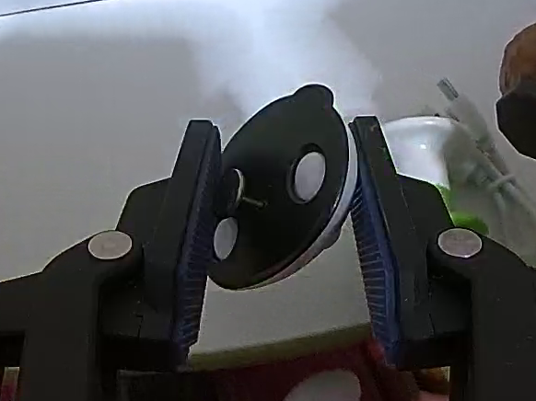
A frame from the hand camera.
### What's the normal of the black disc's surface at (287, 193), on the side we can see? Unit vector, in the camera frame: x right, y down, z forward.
[-0.63, -0.28, -0.73]

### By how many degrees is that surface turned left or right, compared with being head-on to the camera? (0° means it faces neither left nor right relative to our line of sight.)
39 deg left

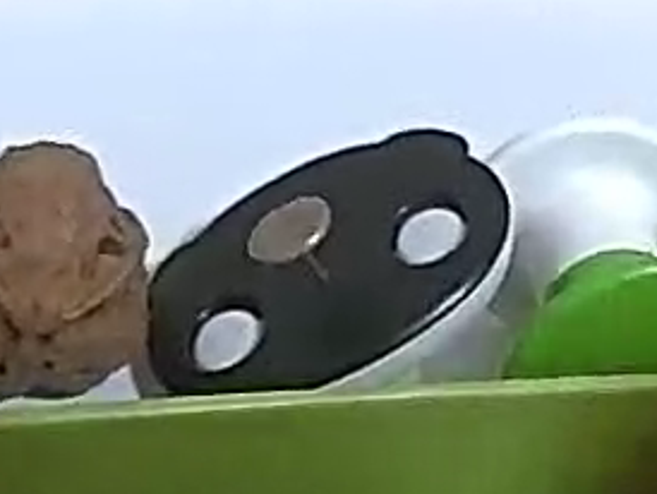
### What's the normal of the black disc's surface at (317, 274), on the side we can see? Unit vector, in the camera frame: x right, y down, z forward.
[-0.35, -0.67, -0.66]

